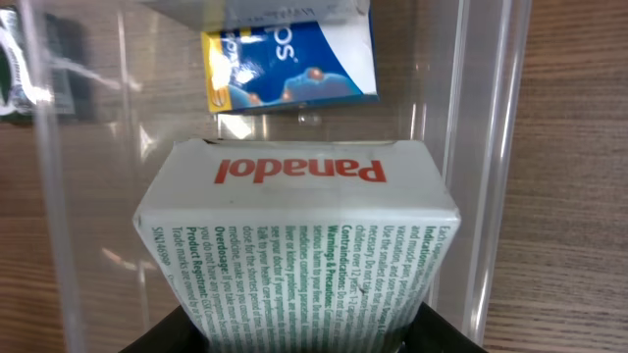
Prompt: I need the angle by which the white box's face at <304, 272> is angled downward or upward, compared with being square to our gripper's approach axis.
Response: downward by 7°

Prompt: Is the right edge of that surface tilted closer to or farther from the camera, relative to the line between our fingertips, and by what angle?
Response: farther from the camera by 1°

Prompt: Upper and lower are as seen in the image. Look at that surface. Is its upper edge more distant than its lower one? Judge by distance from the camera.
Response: no

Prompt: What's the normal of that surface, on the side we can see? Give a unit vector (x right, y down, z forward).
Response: [0.02, 0.53, -0.85]

